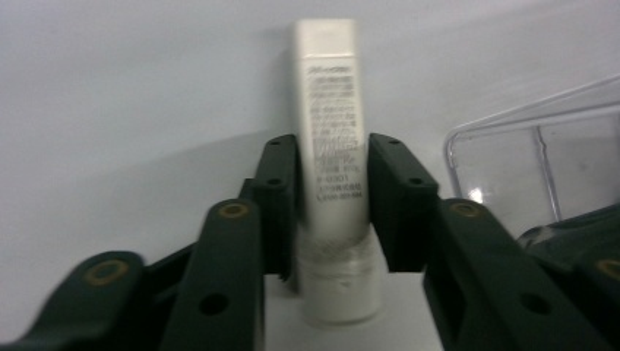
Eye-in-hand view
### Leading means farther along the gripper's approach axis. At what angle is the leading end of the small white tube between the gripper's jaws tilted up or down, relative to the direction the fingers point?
up by 73 degrees

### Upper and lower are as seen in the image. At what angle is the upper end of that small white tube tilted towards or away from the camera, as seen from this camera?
towards by 1 degree

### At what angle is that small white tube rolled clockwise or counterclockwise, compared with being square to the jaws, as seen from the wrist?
counterclockwise by 3 degrees

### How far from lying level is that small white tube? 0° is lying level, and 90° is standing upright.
0 degrees

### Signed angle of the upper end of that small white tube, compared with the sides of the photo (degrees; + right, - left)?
-3

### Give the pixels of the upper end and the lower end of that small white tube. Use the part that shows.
[327, 17] and [341, 324]

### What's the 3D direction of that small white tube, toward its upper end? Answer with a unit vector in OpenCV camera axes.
(-0.05, -1.00, -0.03)

